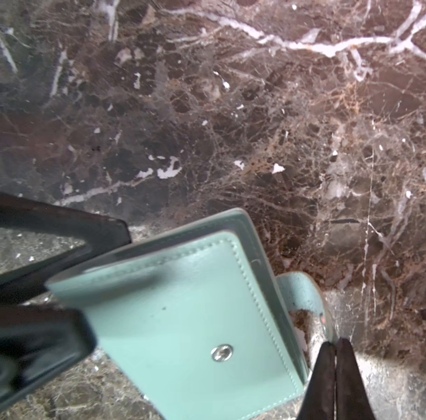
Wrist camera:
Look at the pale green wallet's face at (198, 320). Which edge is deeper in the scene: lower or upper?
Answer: The lower edge.
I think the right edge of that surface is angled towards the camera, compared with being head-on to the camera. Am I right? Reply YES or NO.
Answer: YES
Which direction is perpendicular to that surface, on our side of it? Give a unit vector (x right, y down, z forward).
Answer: x=-0.26, y=0.32, z=-0.91
